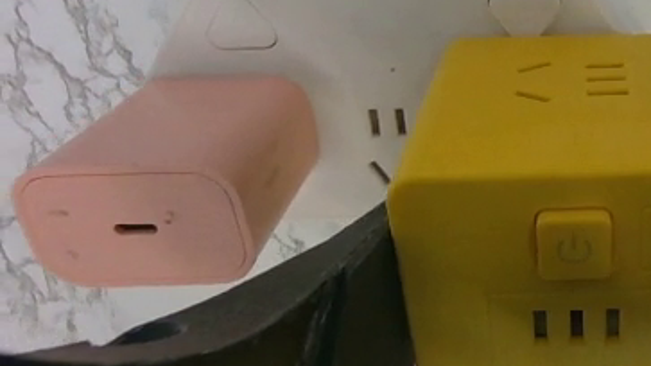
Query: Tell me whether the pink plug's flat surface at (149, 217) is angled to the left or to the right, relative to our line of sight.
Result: Left
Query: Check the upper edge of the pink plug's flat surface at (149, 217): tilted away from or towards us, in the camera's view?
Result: Towards
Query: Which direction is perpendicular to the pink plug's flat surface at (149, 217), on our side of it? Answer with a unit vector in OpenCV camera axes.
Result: x=-0.29, y=0.51, z=-0.81
